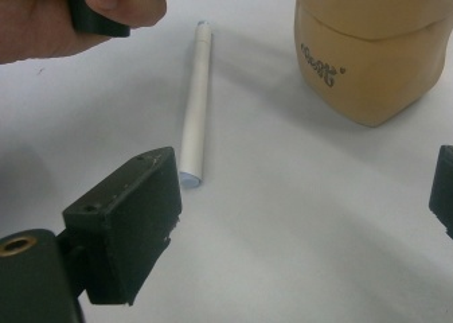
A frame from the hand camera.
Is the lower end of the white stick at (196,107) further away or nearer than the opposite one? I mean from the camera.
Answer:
Nearer.
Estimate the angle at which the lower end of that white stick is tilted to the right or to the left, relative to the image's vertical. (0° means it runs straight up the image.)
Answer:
To the left by 5 degrees.
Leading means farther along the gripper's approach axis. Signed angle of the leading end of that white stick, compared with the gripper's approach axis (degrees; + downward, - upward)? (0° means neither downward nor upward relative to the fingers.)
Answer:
-41
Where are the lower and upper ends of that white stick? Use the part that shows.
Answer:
(189,186) and (204,21)
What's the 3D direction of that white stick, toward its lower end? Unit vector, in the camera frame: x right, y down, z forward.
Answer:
(-0.01, 0.84, -0.54)
